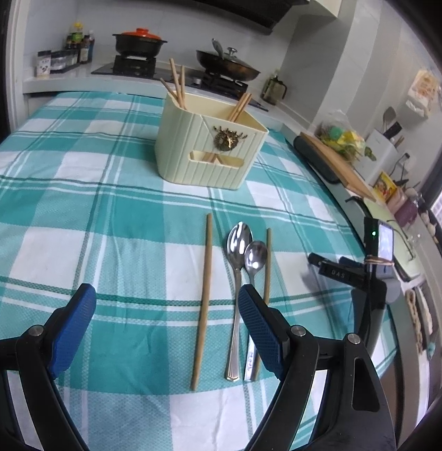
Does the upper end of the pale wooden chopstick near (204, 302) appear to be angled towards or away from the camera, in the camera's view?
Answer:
away
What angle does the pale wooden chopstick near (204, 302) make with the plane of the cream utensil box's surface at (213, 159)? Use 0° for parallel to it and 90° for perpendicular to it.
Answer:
73°
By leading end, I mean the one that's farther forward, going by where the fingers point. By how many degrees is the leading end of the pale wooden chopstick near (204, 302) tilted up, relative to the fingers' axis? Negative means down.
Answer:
32
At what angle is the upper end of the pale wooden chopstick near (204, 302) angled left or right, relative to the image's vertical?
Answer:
right by 5°
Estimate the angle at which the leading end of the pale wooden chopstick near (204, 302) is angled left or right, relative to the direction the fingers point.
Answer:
right by 12°
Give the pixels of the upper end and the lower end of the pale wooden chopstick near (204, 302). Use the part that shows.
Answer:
(210, 213) and (193, 390)
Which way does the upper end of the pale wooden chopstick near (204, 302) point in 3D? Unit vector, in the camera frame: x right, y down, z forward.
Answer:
(-0.01, -0.71, 0.70)
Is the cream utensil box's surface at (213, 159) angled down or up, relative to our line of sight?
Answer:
down
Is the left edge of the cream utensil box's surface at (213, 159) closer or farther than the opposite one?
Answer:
closer
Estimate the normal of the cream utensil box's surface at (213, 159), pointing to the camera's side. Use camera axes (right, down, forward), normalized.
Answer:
(0.28, 0.77, -0.58)
